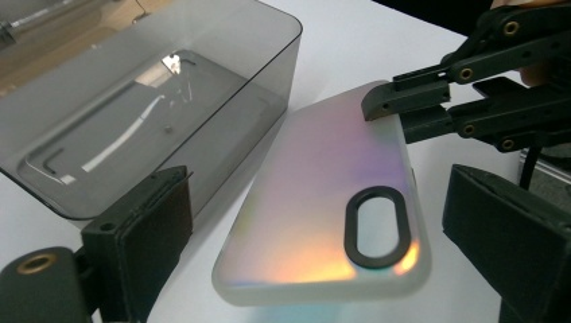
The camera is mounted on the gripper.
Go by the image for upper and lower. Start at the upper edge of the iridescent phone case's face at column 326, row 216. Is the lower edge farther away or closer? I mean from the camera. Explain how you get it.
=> Normal (right, down, forward): [-0.44, -0.78, -0.44]
Result: Closer
